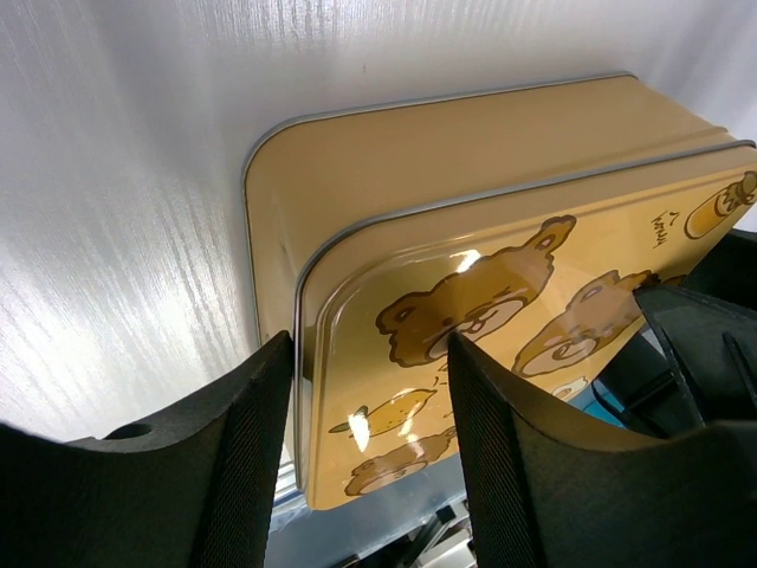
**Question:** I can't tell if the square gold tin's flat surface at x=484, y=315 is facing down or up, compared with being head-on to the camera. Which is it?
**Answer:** down

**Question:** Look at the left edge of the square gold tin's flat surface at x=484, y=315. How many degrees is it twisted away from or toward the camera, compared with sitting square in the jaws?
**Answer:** 24 deg toward the camera

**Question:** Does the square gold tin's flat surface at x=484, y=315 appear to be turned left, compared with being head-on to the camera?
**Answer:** no

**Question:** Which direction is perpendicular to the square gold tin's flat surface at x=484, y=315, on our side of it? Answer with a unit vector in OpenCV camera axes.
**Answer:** (0.42, 0.69, -0.59)

